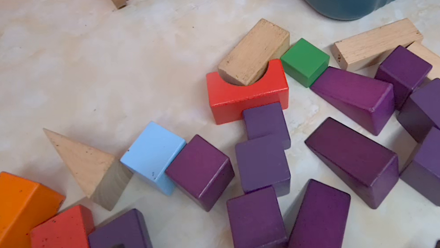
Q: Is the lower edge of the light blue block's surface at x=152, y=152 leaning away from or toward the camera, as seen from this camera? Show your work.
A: Normal (right, down, forward): [-0.16, -0.45, -0.88]
Result: toward the camera
